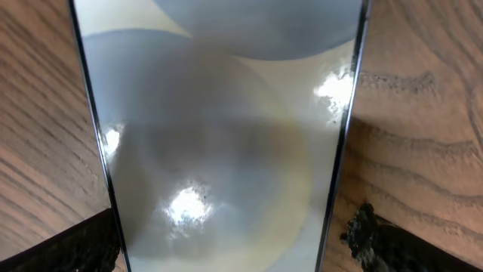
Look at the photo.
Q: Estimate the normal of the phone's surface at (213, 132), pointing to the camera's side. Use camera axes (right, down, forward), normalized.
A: [-0.01, 0.36, -0.93]
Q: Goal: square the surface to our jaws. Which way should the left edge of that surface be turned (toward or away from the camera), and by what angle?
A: 0°.
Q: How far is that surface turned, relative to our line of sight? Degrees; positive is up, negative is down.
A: -21
